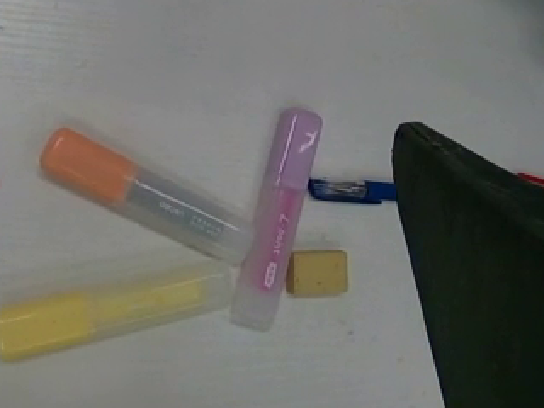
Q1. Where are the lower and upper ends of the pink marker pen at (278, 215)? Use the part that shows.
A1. (250, 328) and (303, 109)

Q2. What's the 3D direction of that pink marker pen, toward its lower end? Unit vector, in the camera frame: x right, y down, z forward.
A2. (-0.25, 0.96, -0.10)

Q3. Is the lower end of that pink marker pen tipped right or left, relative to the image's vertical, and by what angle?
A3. Left by 14°

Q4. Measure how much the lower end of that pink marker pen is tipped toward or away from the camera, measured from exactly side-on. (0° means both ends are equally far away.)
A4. Toward the camera by 5°

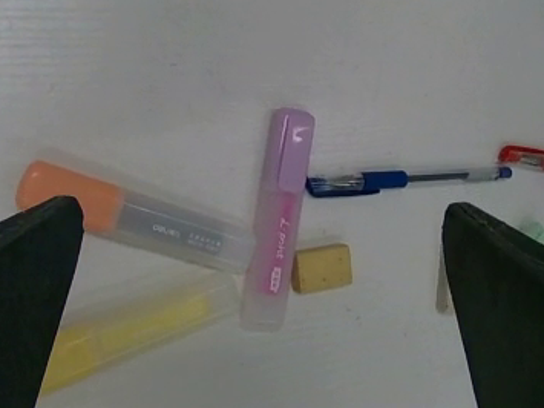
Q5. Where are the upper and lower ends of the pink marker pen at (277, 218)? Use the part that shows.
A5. (293, 108) and (261, 331)

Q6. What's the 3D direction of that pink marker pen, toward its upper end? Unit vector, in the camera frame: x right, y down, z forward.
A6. (0.14, -0.99, 0.00)

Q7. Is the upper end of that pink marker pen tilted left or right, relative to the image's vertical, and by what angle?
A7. Right by 8°

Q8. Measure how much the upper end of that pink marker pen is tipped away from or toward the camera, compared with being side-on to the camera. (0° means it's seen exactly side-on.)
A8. Toward the camera by 1°

